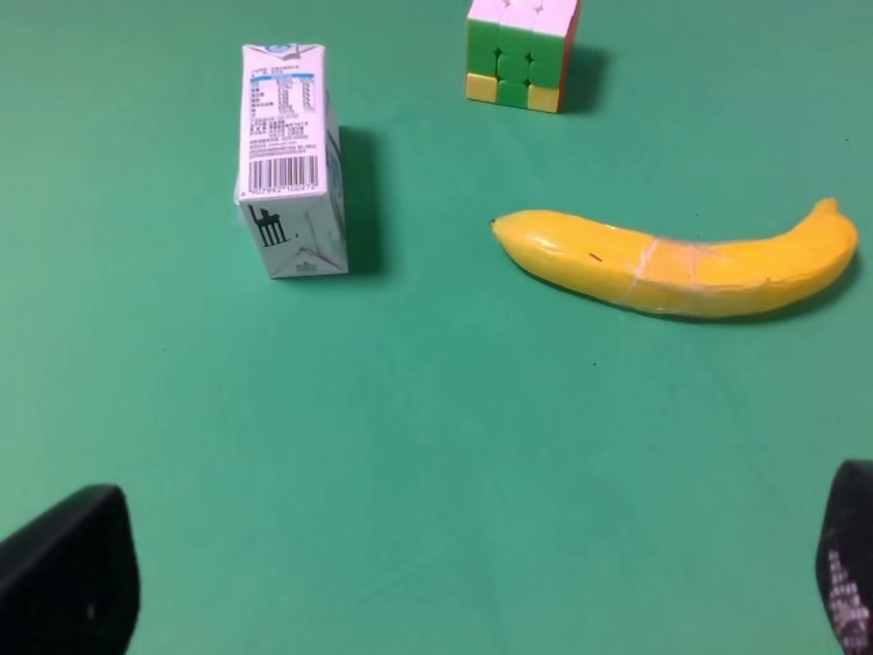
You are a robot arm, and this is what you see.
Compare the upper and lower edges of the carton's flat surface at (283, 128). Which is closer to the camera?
Lower

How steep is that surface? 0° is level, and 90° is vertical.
1°

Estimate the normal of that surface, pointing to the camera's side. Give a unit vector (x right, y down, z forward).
[-0.01, -0.52, -0.86]

